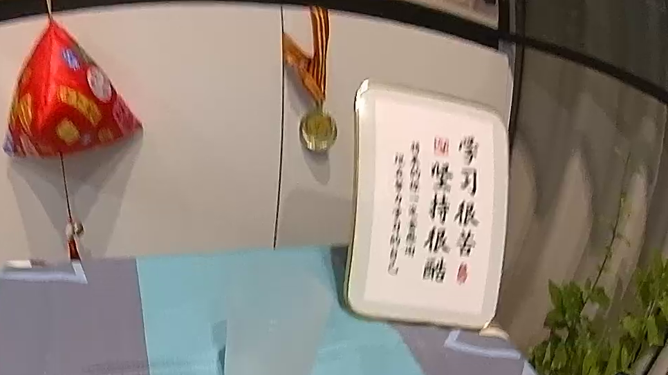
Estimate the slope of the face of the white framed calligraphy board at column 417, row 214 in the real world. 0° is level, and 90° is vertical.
65 deg
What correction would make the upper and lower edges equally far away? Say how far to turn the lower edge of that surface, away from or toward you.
turn it away from me by 1 deg
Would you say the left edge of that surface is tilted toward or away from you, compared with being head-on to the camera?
toward
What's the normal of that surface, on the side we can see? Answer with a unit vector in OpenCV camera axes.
x=0.17, y=-0.08, z=-0.98
